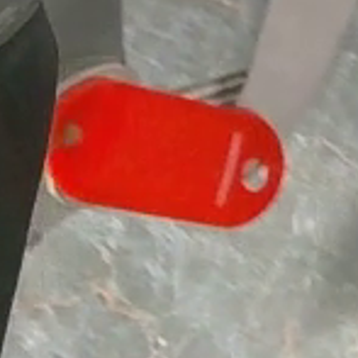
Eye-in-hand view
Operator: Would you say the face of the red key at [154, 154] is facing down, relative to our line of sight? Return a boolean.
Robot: true
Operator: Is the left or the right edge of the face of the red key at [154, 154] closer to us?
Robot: left
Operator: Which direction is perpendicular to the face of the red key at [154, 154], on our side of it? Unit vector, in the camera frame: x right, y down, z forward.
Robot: x=0.22, y=0.37, z=-0.90
